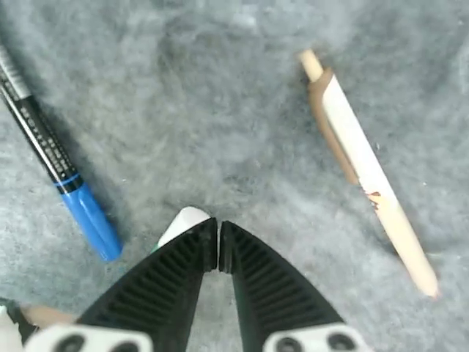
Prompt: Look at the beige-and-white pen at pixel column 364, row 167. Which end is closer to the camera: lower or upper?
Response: Upper.

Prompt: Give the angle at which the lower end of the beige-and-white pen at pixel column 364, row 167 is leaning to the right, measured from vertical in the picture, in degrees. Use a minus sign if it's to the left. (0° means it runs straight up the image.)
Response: 29

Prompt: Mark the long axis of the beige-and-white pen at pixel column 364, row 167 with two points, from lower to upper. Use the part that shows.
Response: column 435, row 296 and column 301, row 52

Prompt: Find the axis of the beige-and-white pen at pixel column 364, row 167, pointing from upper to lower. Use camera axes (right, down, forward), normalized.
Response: (0.57, 0.73, 0.39)

